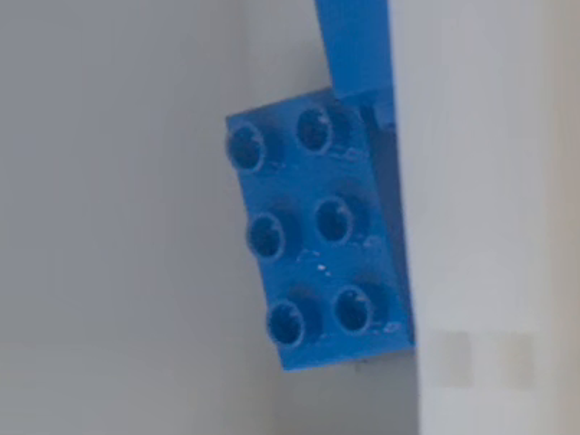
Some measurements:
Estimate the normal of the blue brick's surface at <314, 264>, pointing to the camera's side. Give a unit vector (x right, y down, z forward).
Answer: [-0.68, -0.03, -0.73]
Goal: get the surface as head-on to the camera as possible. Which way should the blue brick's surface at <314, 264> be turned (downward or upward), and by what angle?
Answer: 0°
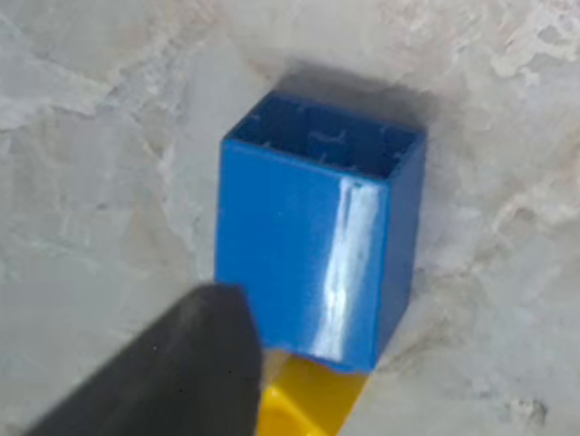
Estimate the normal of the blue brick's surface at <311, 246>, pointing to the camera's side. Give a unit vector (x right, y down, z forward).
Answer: [-0.46, 0.56, -0.69]
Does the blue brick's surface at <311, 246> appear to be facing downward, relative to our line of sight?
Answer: yes
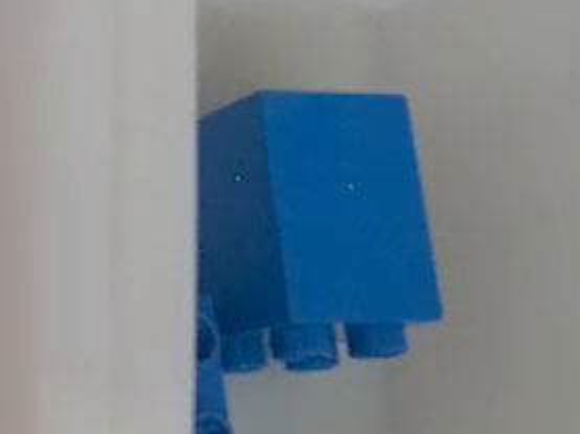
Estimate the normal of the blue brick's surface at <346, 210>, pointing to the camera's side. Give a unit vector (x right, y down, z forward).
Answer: [0.61, -0.24, -0.76]
